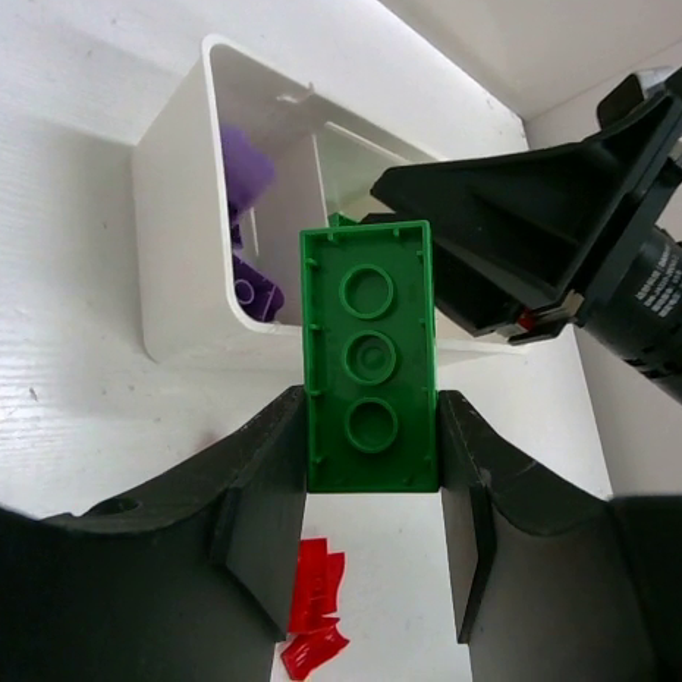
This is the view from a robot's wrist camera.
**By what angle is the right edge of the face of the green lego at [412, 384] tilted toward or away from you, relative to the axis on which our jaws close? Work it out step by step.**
Normal (right, down, forward): [-0.21, -0.09, -0.97]
Line between the fingertips: [0.99, -0.01, -0.12]
Result: 5° toward

